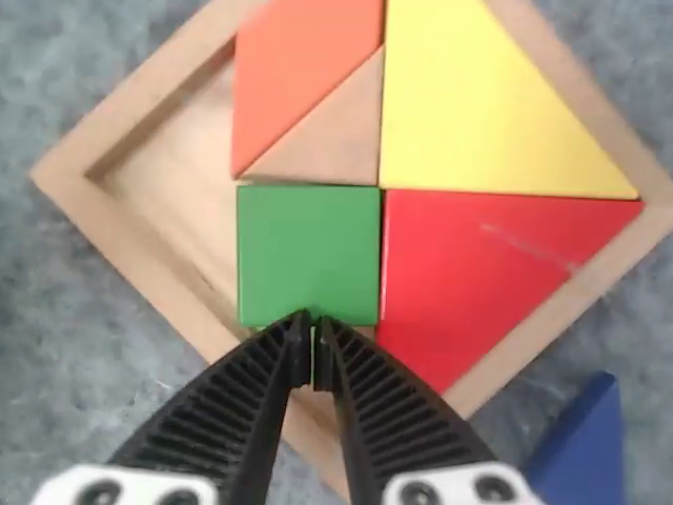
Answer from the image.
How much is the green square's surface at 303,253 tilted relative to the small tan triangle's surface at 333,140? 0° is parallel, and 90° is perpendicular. 1 degree
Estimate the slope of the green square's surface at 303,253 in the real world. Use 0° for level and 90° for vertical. 3 degrees
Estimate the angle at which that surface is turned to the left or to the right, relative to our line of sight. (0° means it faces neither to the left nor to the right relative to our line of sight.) left by 4 degrees
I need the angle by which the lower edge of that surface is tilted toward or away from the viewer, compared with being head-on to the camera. away by 5 degrees
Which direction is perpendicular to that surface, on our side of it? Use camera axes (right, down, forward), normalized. (0.00, 0.09, -1.00)
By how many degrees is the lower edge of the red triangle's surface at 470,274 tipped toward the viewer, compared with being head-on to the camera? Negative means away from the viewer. -7
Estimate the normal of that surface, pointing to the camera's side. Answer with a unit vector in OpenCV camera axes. (0.02, 0.08, -1.00)
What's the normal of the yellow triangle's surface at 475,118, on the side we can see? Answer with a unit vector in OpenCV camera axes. (0.04, 0.08, -1.00)
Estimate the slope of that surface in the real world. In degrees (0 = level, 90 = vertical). 1 degree
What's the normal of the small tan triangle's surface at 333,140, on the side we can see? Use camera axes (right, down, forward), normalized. (0.00, 0.10, -0.99)
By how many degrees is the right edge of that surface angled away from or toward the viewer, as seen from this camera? 0 degrees
